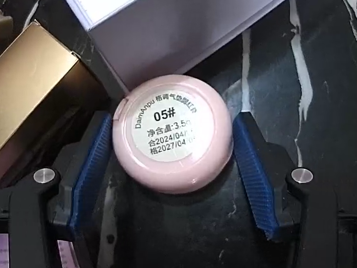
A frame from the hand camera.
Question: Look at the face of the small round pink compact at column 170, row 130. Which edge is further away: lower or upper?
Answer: The upper edge.

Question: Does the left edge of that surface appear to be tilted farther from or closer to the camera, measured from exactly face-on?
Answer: Farther from the camera.

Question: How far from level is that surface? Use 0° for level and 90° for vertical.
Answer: 1°.

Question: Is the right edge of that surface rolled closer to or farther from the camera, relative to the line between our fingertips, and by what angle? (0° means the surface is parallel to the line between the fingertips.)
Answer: 11° closer to the camera.

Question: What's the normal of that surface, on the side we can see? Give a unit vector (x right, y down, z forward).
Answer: x=-0.18, y=-0.26, z=-0.95

